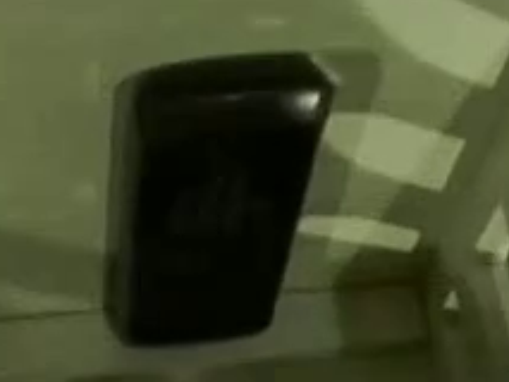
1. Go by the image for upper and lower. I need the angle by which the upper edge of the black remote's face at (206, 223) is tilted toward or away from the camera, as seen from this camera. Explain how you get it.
Normal (right, down, forward): [0.14, 0.87, -0.47]
Result: 62° toward the camera
